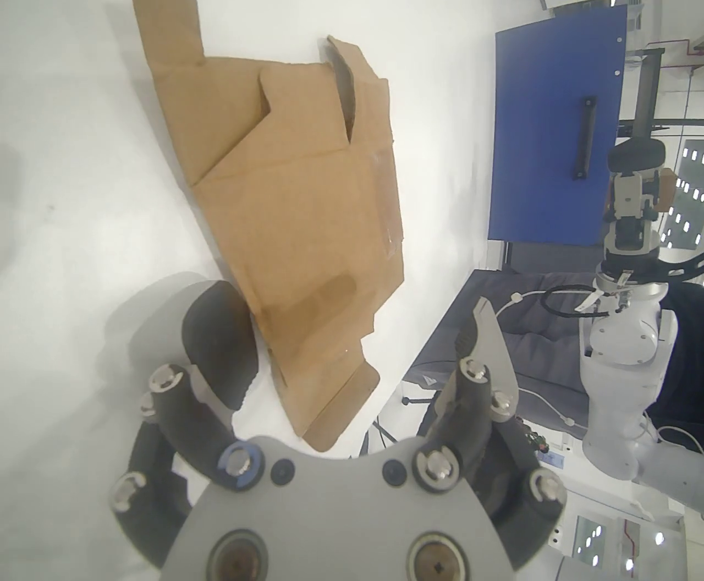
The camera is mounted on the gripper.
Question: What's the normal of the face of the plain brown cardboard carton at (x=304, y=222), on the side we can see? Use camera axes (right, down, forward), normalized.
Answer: x=0.80, y=0.19, z=-0.57

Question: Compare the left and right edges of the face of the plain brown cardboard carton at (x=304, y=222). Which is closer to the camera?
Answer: left

